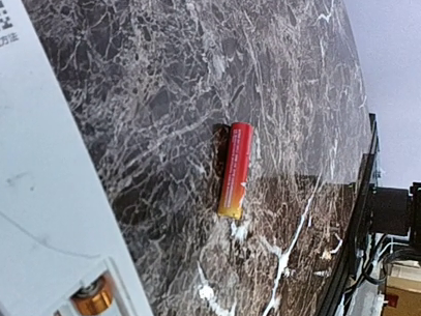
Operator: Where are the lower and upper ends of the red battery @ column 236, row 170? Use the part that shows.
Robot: column 227, row 217 and column 244, row 122
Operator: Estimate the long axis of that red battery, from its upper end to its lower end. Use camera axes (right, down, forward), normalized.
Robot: [-0.19, 0.94, -0.30]
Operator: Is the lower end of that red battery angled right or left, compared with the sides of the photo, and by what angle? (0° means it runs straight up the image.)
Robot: Left by 10 degrees.
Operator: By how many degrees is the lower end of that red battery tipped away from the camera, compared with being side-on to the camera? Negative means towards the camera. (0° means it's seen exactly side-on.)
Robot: -17
